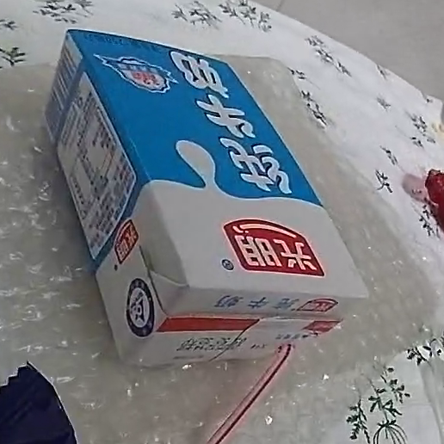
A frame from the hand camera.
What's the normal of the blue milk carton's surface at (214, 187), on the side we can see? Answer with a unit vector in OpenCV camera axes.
[0.50, -0.63, -0.60]
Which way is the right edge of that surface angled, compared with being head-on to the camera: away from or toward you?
away
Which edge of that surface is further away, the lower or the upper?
upper
